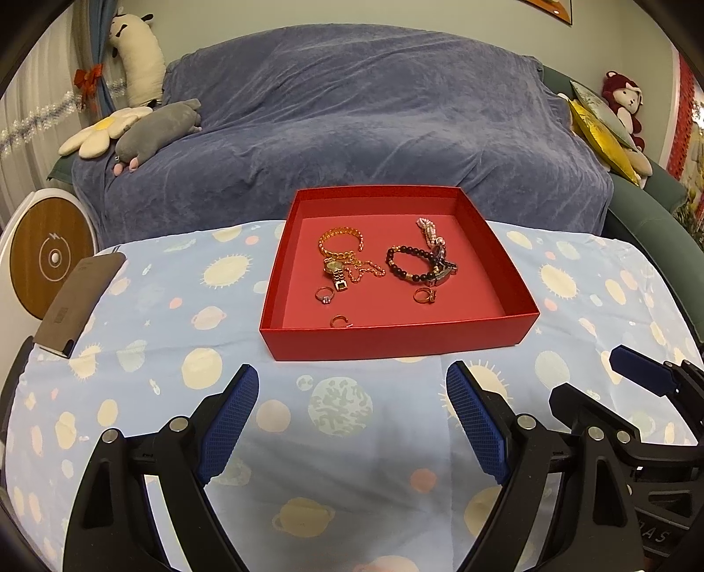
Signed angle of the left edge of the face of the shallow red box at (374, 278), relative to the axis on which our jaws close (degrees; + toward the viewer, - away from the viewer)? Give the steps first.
Normal (right, down, forward): x=-0.03, y=-0.68, z=-0.73
Line between the fingertips: x=1.00, y=0.01, z=0.01
Result: -2
